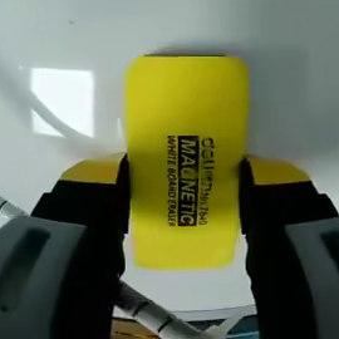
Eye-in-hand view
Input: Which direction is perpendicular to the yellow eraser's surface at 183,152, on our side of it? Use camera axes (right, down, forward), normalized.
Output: (-0.01, 0.35, -0.94)
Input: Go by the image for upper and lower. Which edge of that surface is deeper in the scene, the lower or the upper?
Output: Lower.
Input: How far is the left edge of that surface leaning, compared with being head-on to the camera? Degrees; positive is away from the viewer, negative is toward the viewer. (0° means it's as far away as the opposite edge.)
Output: -3
